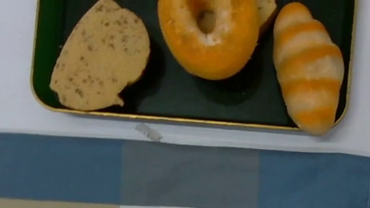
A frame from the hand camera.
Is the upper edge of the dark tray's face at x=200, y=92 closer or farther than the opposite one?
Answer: Farther
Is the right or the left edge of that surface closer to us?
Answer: Right
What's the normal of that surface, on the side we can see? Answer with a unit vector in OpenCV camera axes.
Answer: (-0.25, -0.29, -0.92)
